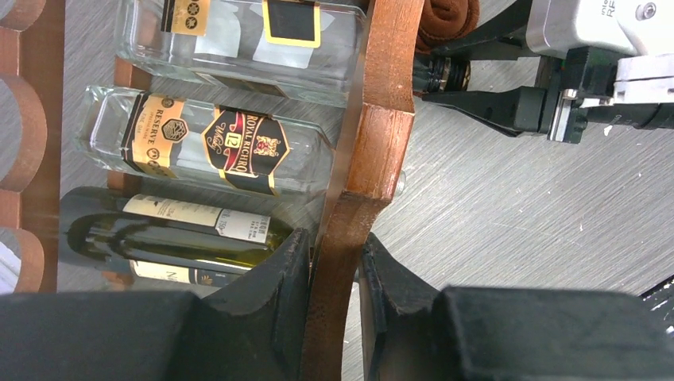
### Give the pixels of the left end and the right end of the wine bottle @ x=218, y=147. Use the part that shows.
x=77, y=121 and x=331, y=169

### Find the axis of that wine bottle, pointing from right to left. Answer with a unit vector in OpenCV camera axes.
(-0.98, -0.18, -0.12)

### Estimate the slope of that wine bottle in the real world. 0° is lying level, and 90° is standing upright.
4 degrees.

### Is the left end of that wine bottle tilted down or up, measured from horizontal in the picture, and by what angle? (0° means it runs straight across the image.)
11 degrees up.

